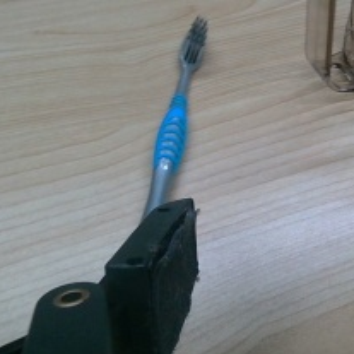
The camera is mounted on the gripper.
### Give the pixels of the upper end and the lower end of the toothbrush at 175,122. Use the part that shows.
200,17 and 153,220

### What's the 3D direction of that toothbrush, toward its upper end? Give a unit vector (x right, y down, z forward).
[0.16, -0.78, 0.60]

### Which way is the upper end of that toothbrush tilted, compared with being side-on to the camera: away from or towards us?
away

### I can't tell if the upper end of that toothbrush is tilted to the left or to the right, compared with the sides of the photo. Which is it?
right

